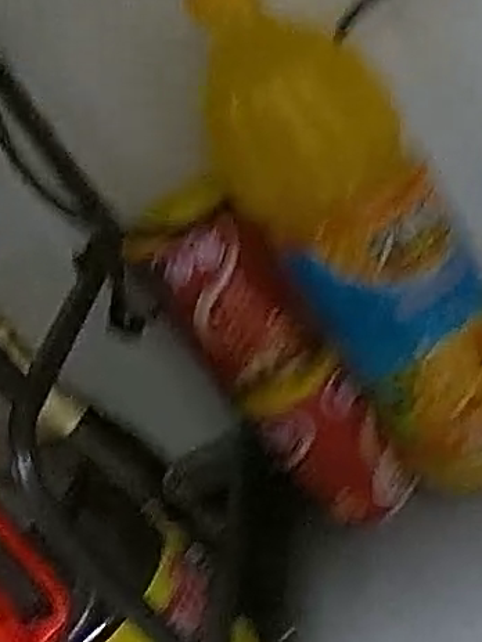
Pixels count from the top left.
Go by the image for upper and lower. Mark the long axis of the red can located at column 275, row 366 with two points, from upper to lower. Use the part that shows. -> column 171, row 212 and column 381, row 520
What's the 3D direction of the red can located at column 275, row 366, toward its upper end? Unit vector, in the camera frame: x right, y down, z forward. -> x=-0.55, y=-0.79, z=-0.26
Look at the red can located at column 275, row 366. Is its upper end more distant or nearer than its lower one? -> Nearer
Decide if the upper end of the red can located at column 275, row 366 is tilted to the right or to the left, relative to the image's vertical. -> Left
